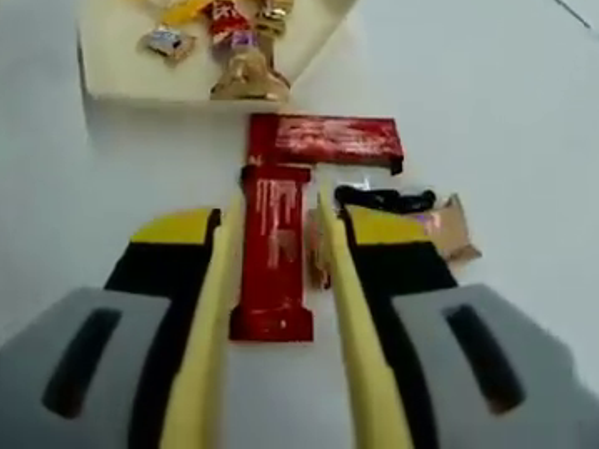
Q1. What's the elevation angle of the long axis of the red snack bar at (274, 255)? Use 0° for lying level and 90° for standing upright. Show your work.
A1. Ends: lower (274, 341); upper (275, 166)
Axis, upper to lower (right, down, forward): x=0.02, y=0.97, z=-0.25
Up: x=0.04, y=-0.28, z=-0.96
Result: 2°

